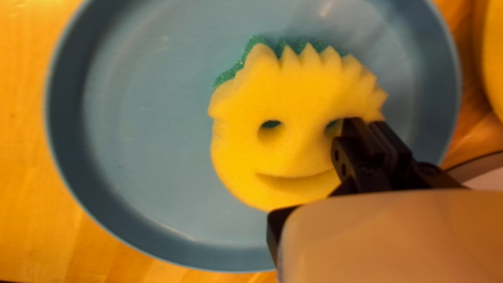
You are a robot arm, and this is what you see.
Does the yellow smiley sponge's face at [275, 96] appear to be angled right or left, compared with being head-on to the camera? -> Right.
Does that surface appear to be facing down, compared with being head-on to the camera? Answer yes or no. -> Yes.
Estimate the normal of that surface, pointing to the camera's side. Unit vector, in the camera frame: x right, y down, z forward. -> x=0.12, y=0.50, z=-0.86
